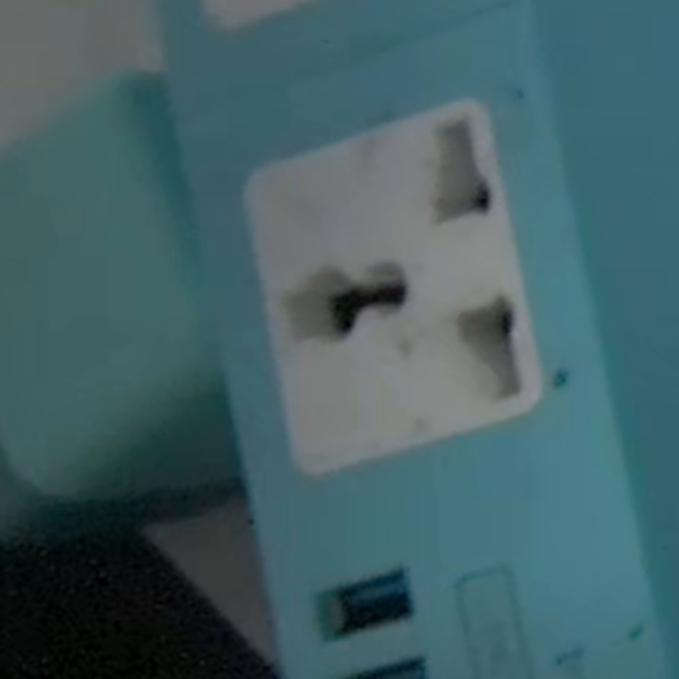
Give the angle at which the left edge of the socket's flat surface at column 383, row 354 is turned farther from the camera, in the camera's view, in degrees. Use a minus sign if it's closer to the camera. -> 54
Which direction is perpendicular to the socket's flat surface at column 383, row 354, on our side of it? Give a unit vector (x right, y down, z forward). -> [-0.82, 0.06, -0.58]
